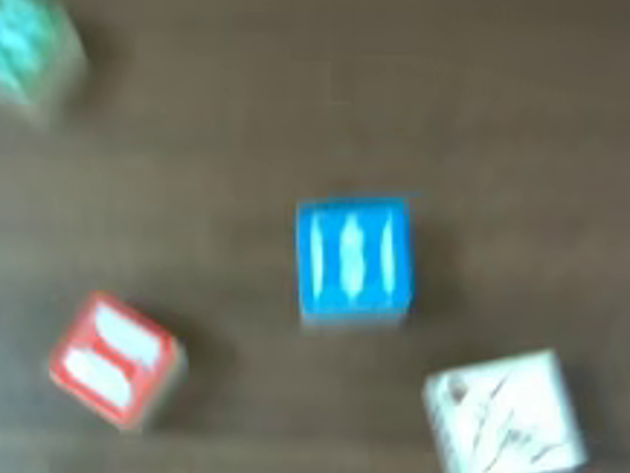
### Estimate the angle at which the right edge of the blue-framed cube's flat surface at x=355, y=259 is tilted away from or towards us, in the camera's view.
Away by 3 deg.

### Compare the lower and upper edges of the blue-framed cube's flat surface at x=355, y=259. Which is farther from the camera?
Upper.

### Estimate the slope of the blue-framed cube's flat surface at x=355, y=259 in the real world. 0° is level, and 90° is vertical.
1 deg.

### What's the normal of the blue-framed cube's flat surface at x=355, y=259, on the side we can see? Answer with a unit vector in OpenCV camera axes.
x=0.02, y=-0.20, z=-0.98

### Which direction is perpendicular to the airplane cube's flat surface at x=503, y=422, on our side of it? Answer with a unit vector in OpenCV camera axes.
x=-0.03, y=-0.20, z=-0.98

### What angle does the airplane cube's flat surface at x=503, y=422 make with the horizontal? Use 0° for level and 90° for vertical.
3 deg.

